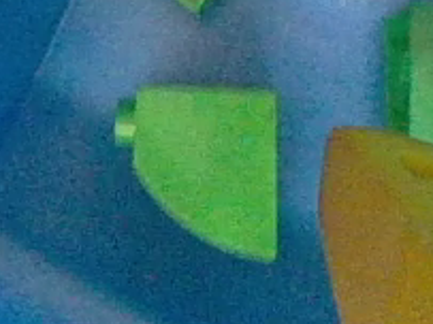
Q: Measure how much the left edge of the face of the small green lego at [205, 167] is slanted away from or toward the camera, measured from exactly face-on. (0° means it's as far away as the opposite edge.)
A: away by 2 degrees
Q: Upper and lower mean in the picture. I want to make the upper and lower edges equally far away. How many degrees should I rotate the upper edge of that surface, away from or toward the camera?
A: turn it away from the camera by 5 degrees
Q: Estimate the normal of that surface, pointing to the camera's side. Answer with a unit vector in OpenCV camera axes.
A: (-0.02, 0.07, -1.00)
